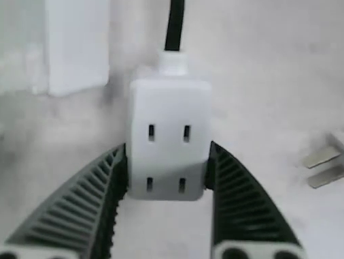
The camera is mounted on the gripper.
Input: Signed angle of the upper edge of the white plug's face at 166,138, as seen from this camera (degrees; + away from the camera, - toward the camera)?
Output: -23
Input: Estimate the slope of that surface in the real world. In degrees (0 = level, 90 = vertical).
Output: 11°
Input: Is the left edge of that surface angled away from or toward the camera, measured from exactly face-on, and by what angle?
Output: 1° toward the camera
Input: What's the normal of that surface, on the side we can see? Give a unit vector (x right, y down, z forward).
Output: [0.03, 0.36, -0.93]
